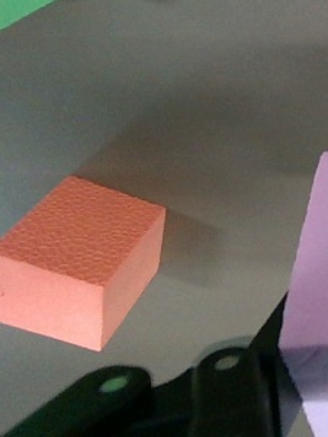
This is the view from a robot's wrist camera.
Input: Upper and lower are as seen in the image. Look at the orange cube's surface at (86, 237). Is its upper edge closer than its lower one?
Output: No
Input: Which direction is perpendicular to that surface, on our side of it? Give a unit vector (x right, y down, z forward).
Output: x=-0.06, y=-0.57, z=-0.82
